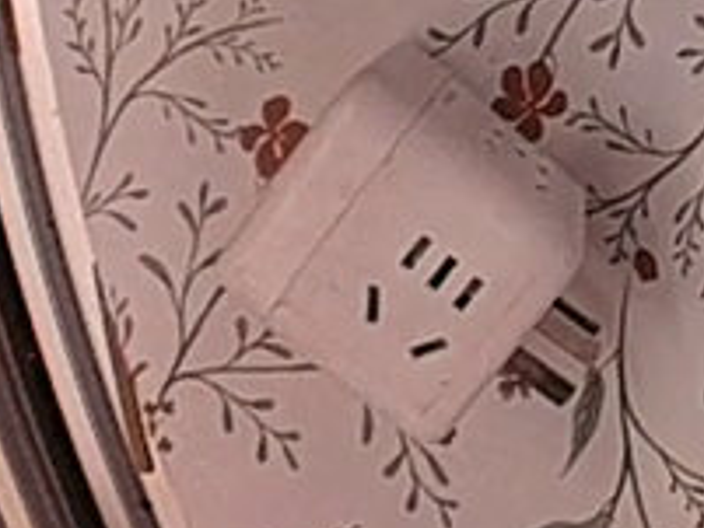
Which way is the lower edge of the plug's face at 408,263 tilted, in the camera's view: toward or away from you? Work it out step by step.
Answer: Normal (right, down, forward): x=-0.18, y=0.27, z=-0.94
Result: Away
